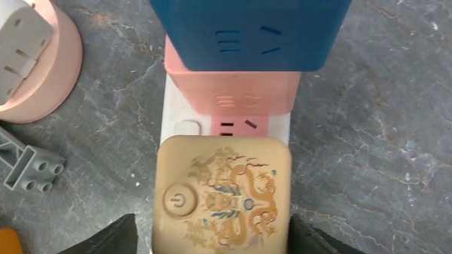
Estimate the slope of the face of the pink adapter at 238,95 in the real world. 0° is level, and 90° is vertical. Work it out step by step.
Normal (right, down, forward): (-0.04, 0.96, -0.27)
Up: (-0.16, -0.26, -0.95)
Result: 90°.
